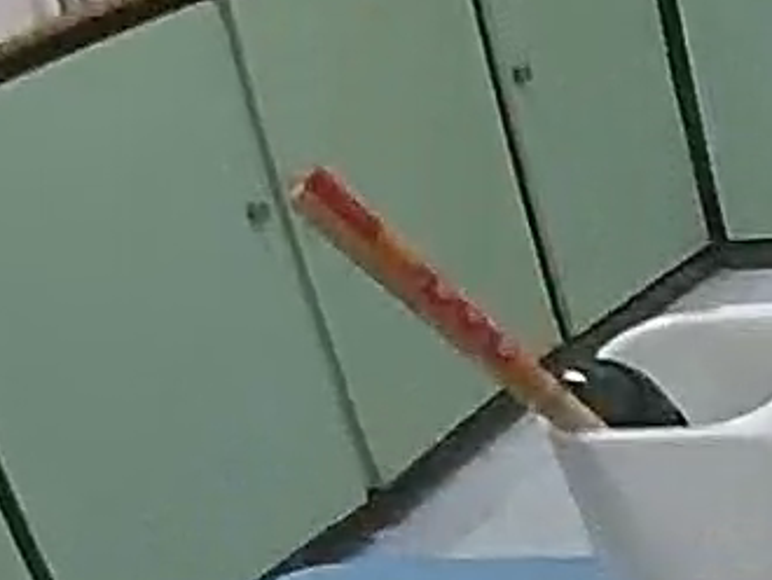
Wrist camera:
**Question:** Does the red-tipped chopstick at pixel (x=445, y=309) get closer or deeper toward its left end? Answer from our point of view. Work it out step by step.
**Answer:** Ends: left (x=297, y=180); right (x=596, y=436)
Axis, right to left (right, down, forward): (-0.74, -0.61, -0.27)
Result: Closer

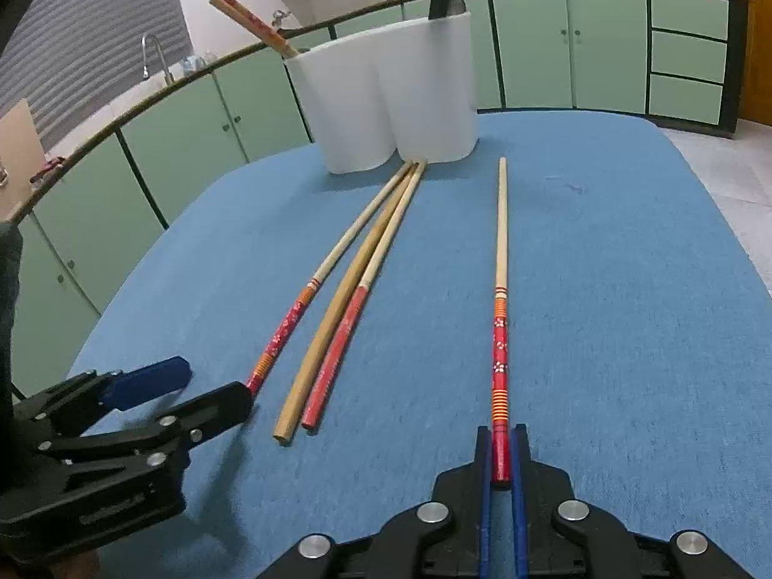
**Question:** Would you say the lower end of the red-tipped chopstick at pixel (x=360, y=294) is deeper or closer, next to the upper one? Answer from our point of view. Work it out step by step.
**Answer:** Ends: lower (x=306, y=432); upper (x=427, y=163)
Axis, upper to lower (right, down, forward): (-0.27, 0.68, -0.68)
Result: Closer

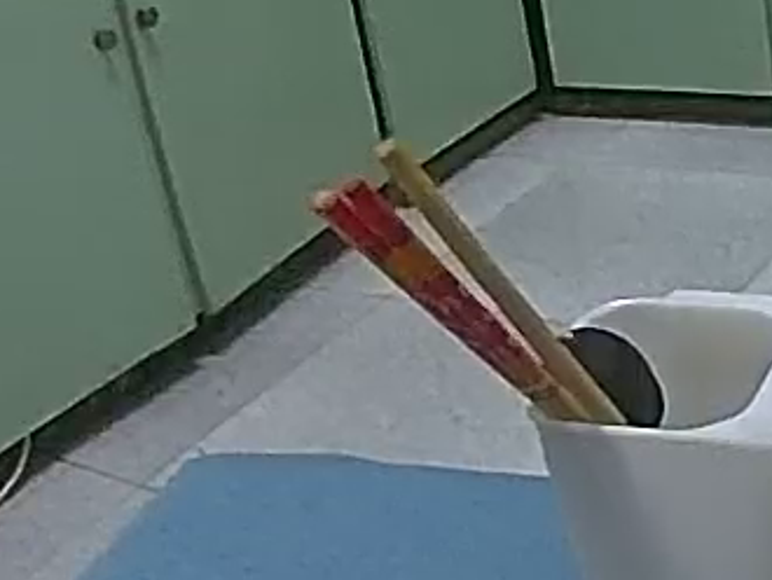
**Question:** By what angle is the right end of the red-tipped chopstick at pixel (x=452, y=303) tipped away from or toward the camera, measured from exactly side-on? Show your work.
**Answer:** Ends: right (x=581, y=425); left (x=326, y=180)
Axis, left to right (right, down, forward): (0.66, 0.61, 0.44)
Result: 29° away

